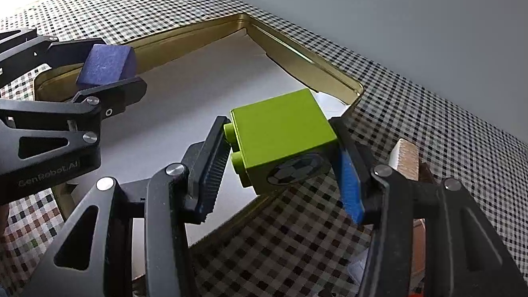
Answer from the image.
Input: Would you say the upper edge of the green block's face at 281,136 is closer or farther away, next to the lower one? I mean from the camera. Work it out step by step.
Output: Normal (right, down, forward): x=-0.06, y=-0.51, z=-0.86
Result: farther away
